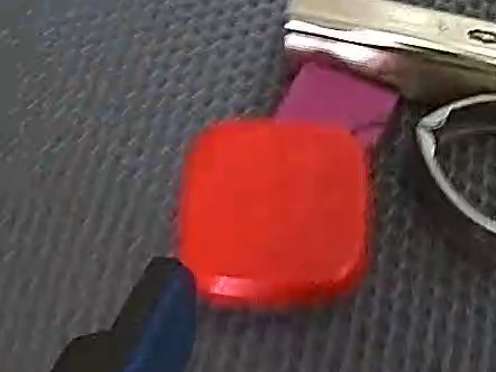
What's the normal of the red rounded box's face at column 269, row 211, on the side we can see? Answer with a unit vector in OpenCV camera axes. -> x=-0.08, y=-0.39, z=-0.92
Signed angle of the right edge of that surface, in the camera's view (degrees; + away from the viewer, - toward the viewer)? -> -3
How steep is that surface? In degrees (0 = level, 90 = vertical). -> 2°.
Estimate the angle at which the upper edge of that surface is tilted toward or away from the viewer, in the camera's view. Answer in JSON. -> {"direction": "away", "degrees": 21}
